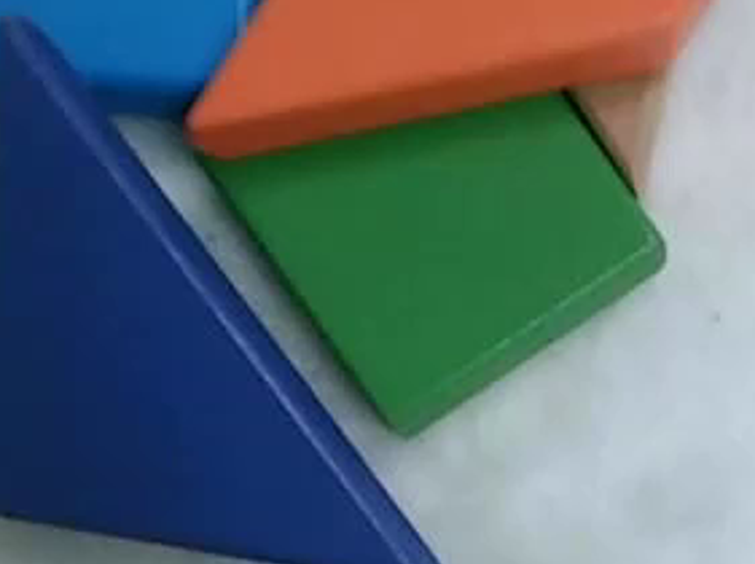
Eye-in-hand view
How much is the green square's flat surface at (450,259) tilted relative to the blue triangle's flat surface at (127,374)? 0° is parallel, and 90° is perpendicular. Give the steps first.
Normal (right, down, forward): [-0.25, -0.34, -0.91]
Other normal: [-0.28, -0.29, -0.91]
Result: 3 degrees
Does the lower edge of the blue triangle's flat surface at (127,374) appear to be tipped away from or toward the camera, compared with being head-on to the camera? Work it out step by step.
Normal (right, down, forward): [-0.28, -0.29, -0.91]
Result: Toward the camera
